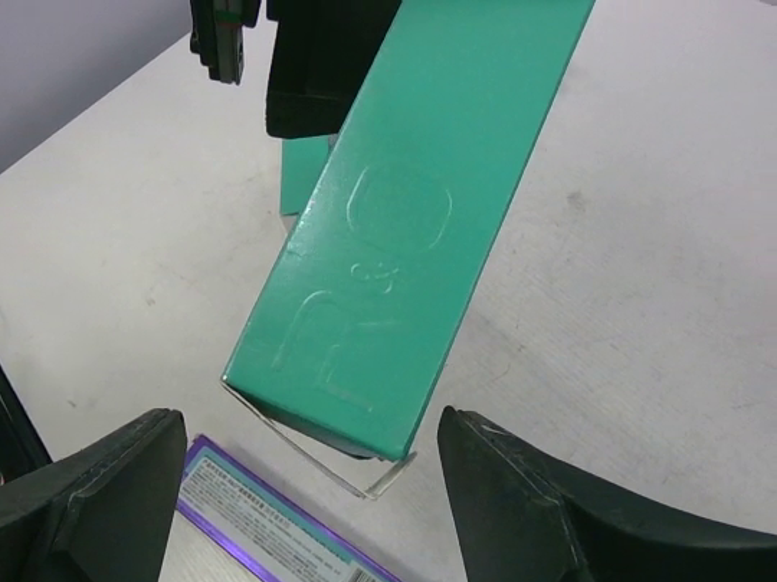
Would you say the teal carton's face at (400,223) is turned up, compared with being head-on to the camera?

yes

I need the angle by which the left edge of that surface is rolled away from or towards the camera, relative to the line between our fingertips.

7° away

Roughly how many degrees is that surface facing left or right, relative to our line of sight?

2° right

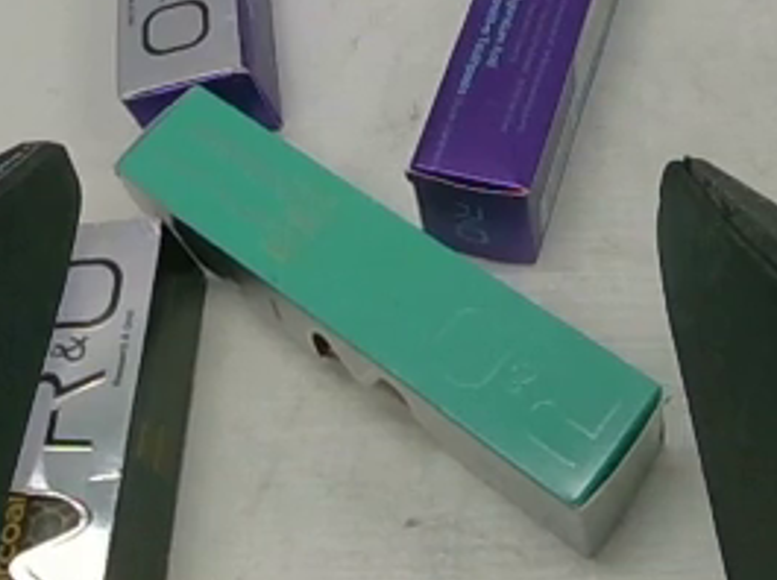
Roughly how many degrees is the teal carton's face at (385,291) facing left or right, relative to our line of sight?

14° left

